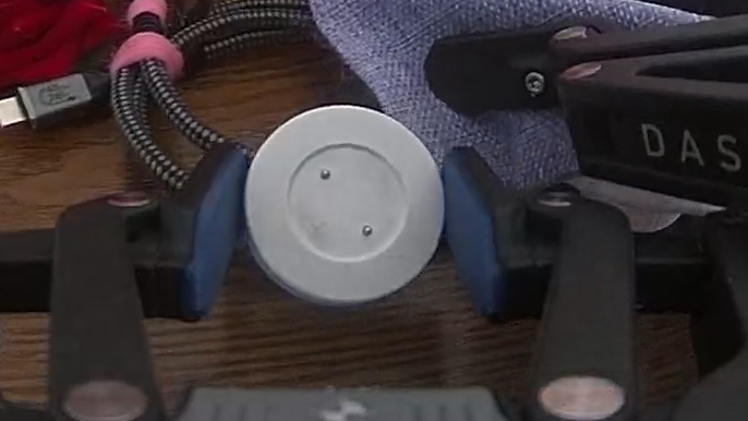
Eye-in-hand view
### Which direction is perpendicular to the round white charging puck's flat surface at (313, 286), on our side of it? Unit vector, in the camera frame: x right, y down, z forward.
[0.00, -0.18, -0.98]

